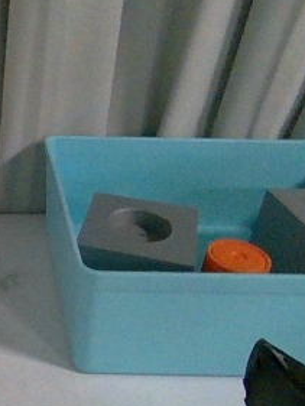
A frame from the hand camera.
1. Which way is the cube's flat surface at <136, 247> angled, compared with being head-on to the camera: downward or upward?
Upward.
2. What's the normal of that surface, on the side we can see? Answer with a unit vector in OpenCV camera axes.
[0.20, -0.82, -0.53]
